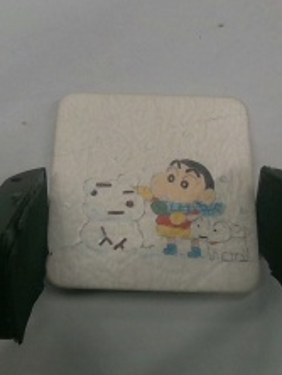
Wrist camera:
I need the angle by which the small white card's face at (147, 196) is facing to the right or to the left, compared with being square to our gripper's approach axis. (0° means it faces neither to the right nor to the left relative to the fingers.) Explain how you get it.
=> Normal (right, down, forward): x=0.08, y=-0.27, z=-0.96
Fingers: x=-0.07, y=-0.30, z=0.95
Result: 1 degree right
